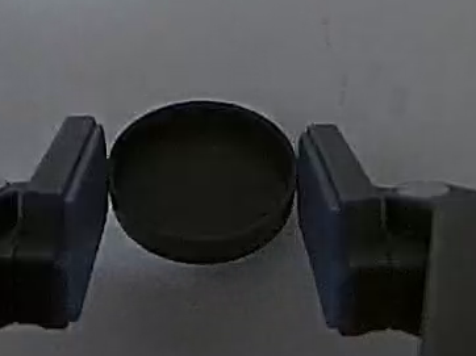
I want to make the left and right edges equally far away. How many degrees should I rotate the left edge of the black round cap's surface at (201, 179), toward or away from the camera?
Turn it away from the camera by 4 degrees

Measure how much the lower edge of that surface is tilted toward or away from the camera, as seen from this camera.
Away by 6 degrees

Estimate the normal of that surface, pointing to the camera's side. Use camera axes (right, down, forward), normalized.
x=0.10, y=0.10, z=-0.99

